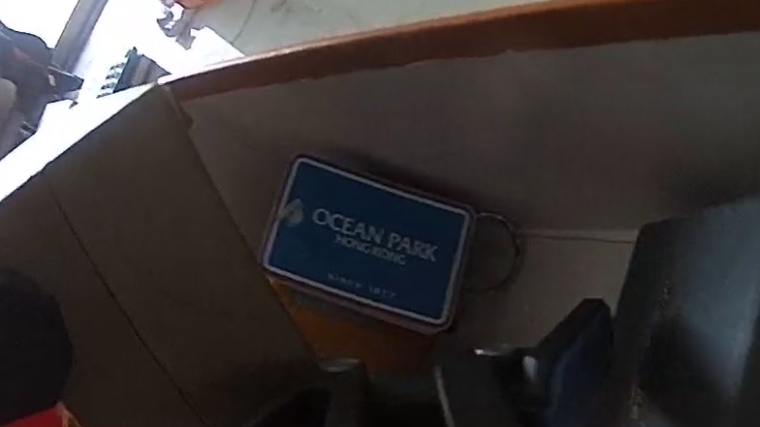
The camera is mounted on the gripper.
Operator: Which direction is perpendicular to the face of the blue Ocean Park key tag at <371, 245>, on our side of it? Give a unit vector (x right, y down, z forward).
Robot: x=0.17, y=-0.21, z=-0.96
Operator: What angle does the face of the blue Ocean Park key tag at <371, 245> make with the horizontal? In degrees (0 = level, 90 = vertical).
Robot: 54 degrees
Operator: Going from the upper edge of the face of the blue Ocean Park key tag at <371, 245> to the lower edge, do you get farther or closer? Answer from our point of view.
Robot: closer
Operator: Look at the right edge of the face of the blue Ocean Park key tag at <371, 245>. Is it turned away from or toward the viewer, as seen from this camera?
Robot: away from the viewer
